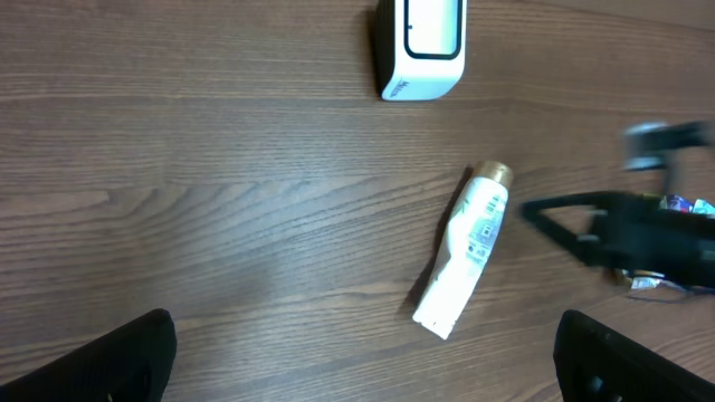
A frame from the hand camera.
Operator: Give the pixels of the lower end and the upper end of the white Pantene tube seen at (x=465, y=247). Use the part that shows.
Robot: (x=431, y=332) and (x=498, y=162)
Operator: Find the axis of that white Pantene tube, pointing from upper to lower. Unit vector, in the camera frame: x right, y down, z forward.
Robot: x=-0.42, y=0.88, z=-0.23
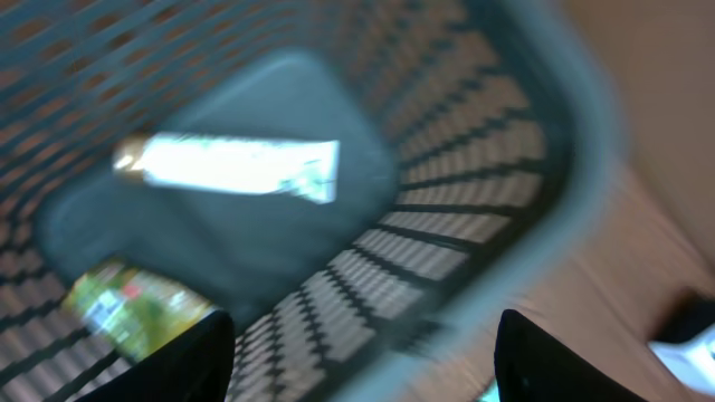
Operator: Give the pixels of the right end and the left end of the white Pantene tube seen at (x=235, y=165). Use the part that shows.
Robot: (x=337, y=173) and (x=114, y=156)
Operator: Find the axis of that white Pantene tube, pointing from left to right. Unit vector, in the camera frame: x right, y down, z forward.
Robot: x=0.95, y=0.05, z=0.31
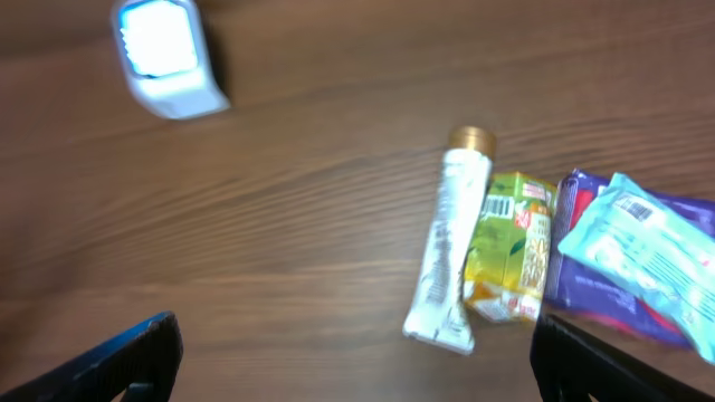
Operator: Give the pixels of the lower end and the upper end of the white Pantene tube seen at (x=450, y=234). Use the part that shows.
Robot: (x=424, y=342) and (x=476, y=127)
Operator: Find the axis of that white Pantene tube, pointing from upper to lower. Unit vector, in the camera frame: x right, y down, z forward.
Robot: x=-0.26, y=0.96, z=-0.08
